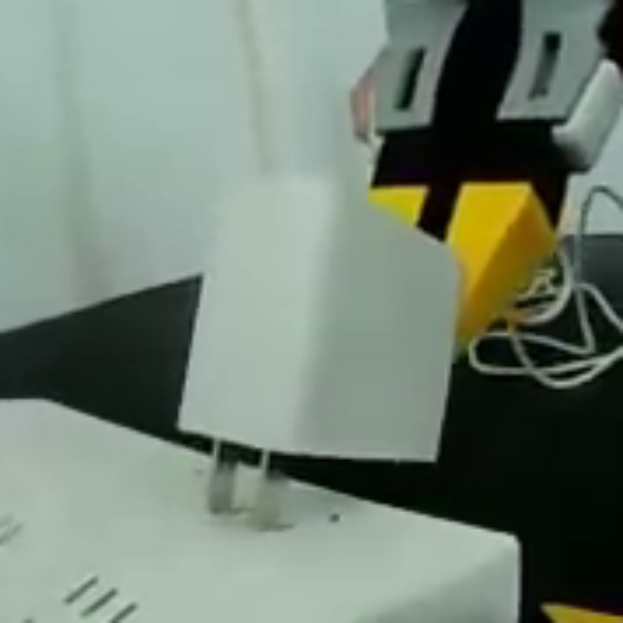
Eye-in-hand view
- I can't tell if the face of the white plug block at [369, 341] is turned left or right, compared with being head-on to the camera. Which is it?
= Right
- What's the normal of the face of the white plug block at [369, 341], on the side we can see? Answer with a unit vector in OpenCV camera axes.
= (0.73, 0.09, -0.68)
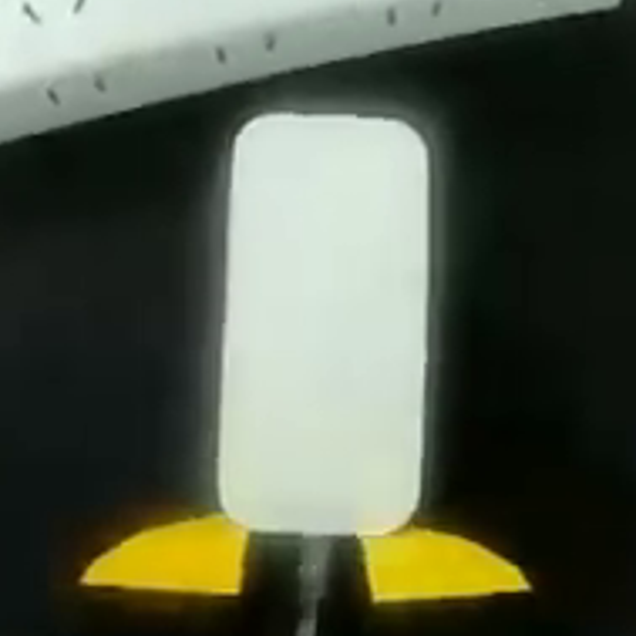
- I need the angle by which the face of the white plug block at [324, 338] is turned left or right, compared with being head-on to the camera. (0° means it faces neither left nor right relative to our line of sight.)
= 3° left
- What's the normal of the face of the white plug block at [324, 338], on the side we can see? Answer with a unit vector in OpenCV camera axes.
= (-0.06, -0.15, -0.99)
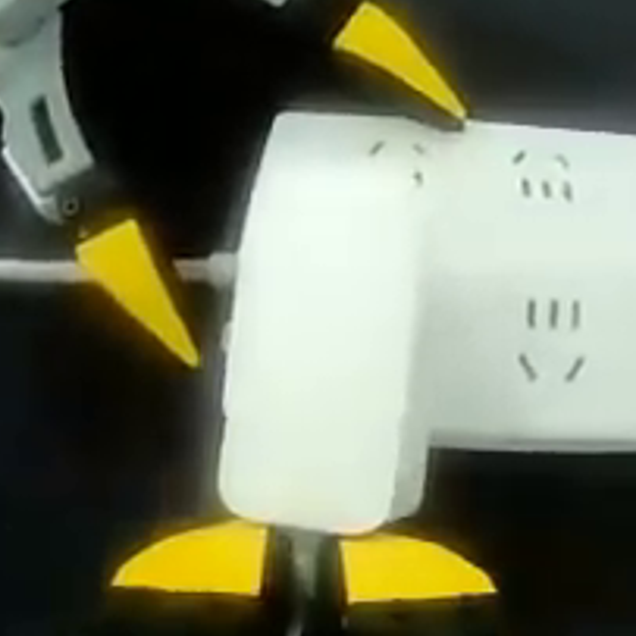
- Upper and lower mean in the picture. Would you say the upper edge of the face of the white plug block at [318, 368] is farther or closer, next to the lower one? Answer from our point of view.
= Farther
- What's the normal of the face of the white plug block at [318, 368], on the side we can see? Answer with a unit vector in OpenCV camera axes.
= (-0.19, -0.22, -0.96)
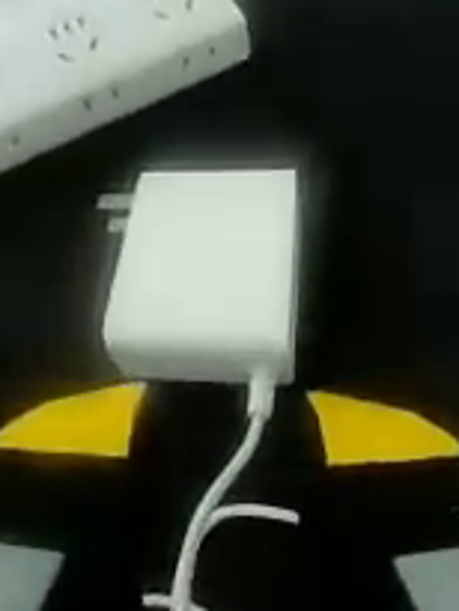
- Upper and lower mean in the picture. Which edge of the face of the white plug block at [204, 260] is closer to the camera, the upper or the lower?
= The lower edge
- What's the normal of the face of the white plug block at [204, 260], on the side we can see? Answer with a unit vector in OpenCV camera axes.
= (-0.11, -0.48, -0.87)
